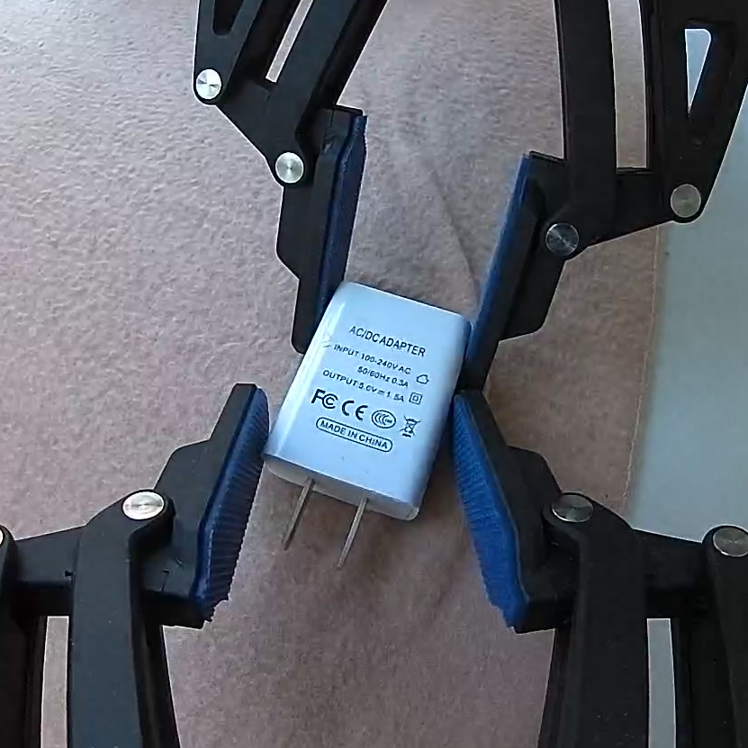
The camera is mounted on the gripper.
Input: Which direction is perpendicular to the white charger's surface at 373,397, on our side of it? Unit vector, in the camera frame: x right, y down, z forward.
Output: x=0.09, y=-0.41, z=-0.91
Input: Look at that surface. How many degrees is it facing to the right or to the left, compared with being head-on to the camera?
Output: right by 5 deg
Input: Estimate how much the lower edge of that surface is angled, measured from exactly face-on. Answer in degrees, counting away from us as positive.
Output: -22
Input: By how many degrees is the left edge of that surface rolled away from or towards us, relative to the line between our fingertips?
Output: towards by 3 deg
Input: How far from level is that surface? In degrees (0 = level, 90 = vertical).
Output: 3 deg
